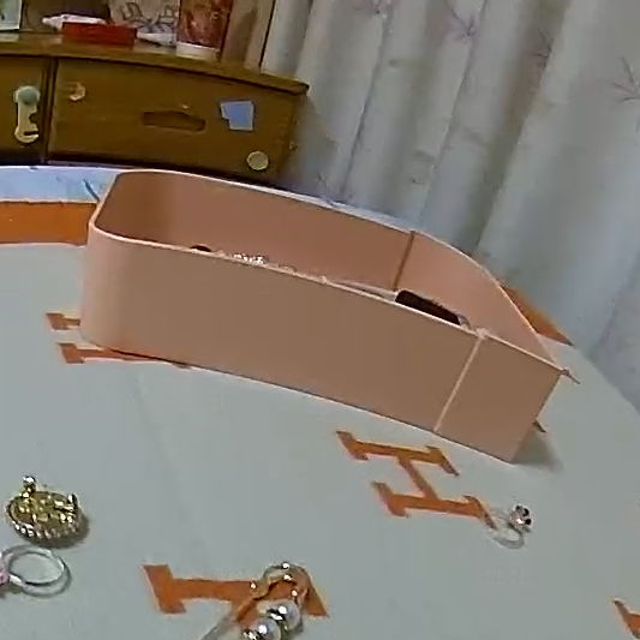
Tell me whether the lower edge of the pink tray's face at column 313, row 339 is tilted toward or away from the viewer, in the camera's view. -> Away
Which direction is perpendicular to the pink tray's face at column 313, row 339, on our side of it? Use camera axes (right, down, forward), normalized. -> [0.08, 0.41, -0.91]
